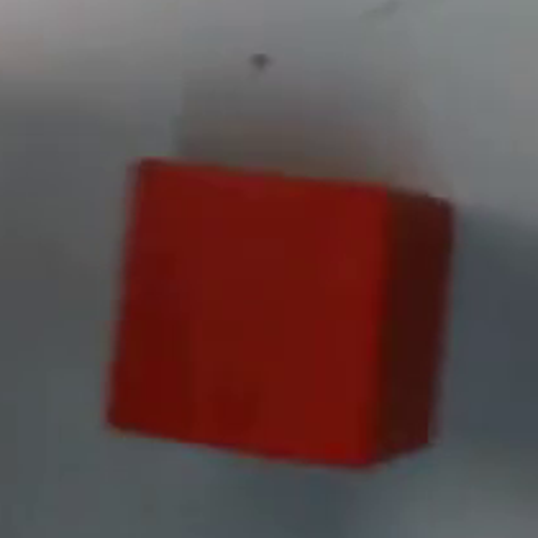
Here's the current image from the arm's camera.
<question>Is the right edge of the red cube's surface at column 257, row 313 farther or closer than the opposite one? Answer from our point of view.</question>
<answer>closer</answer>
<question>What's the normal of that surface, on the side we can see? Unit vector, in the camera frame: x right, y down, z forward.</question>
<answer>(-0.34, -0.01, -0.94)</answer>
